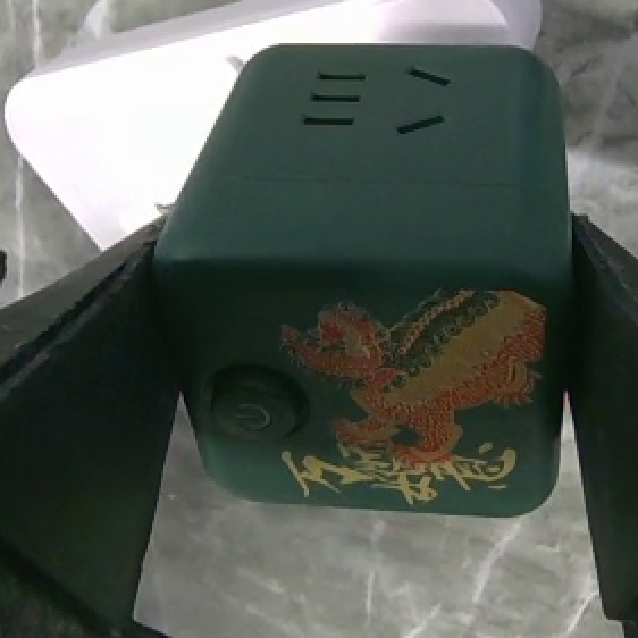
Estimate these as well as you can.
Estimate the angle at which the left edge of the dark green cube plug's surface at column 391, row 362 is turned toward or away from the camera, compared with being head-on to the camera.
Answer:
8° away
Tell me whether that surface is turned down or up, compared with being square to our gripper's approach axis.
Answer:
Up
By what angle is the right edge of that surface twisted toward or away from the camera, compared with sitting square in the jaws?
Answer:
4° toward
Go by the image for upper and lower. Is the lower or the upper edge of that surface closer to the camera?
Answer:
Upper
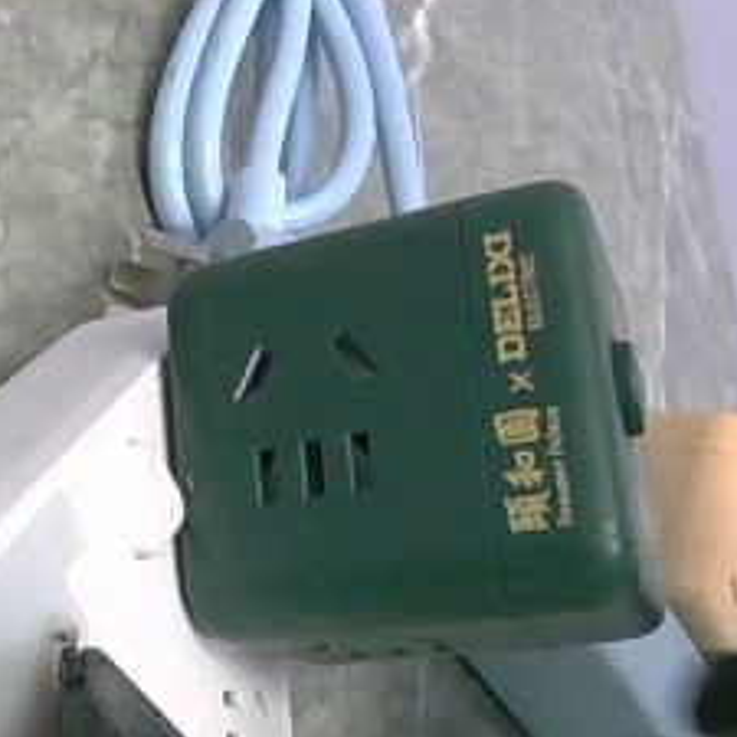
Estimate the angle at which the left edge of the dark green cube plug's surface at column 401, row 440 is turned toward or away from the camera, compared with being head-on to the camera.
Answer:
14° away
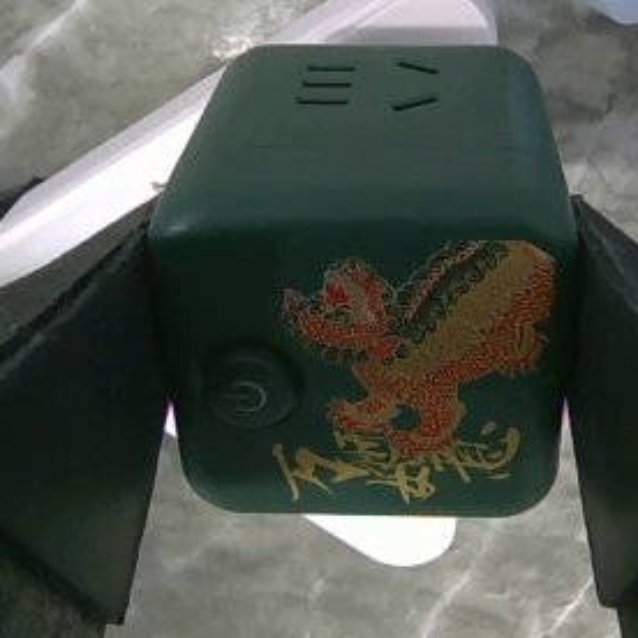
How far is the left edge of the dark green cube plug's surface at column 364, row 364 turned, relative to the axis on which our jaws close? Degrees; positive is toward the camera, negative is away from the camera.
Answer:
-2
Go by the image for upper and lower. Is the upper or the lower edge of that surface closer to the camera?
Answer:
Upper
